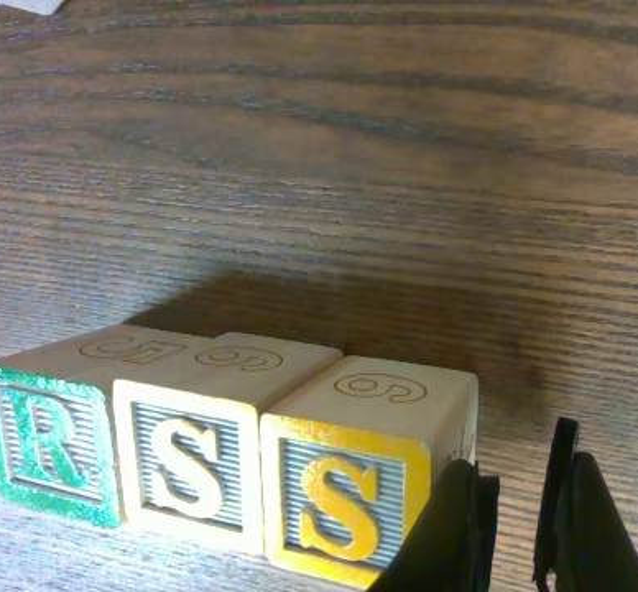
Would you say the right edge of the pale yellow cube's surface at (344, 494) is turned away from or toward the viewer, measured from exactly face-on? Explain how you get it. Normal (right, down, forward): x=-0.49, y=0.20, z=-0.85
Result: Toward the viewer
